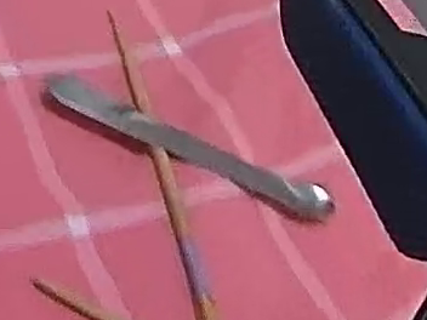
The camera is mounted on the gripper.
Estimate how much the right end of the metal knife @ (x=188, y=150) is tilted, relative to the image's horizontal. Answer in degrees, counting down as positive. 24
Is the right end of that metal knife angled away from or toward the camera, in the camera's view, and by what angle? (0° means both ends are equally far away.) 6° away
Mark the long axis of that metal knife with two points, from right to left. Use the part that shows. (x=333, y=210) and (x=46, y=81)
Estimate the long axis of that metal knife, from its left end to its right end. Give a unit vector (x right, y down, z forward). [0.89, 0.43, 0.14]
